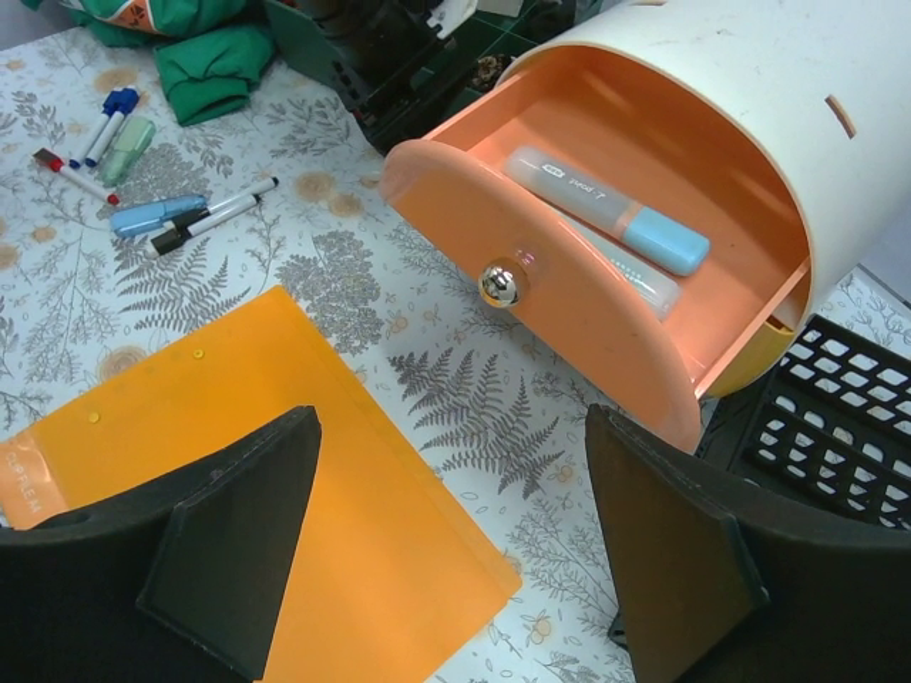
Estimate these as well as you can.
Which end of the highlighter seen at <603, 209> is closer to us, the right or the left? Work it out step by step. Ends: right <700, 263>; left <508, 157>
Axis, left to right (right, down, forward): (0.75, 0.55, -0.37)
Result: the right end
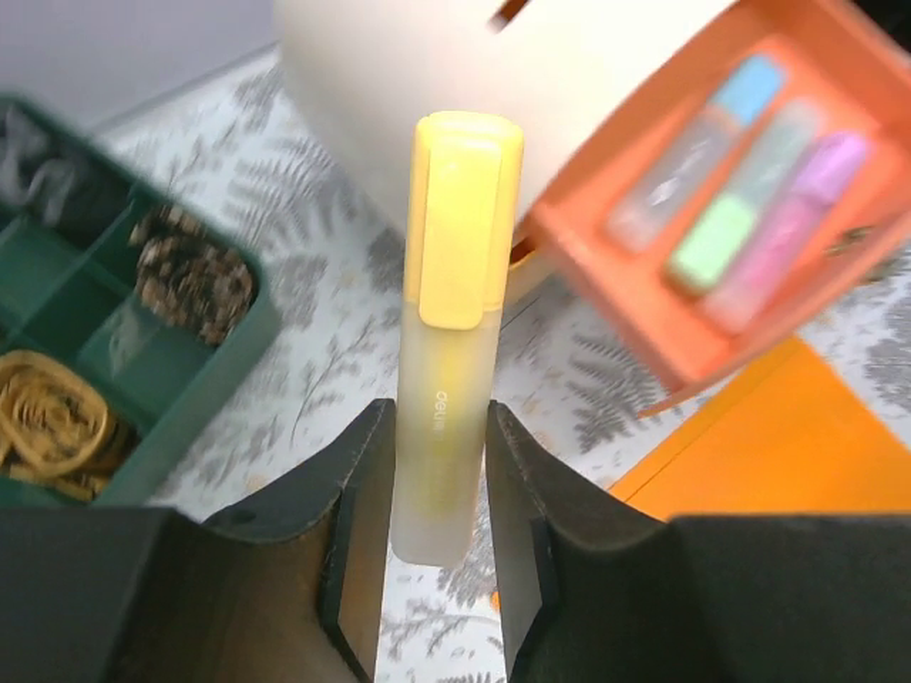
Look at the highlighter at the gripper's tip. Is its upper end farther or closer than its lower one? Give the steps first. Ends: upper <471, 112>; lower <430, 565>
Axis, lower to upper (right, down, forward): (0.09, -0.89, -0.44)
Result: closer
